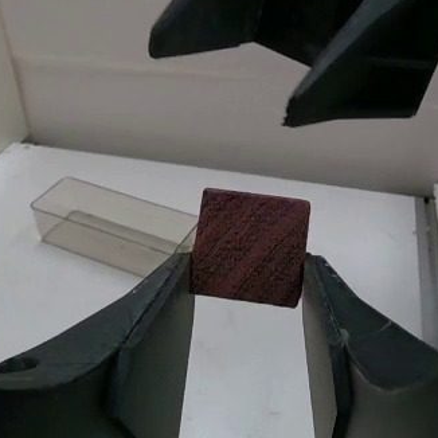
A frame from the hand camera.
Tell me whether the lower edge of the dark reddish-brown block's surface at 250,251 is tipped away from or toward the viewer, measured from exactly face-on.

toward

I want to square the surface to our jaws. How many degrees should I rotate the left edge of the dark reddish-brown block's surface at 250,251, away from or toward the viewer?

0 degrees

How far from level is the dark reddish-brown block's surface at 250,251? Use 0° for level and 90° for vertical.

39 degrees

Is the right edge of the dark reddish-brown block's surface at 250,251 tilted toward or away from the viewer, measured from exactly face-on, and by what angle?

2 degrees toward

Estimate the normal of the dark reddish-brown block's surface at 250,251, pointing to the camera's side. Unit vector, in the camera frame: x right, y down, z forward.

x=-0.10, y=-0.21, z=-0.97

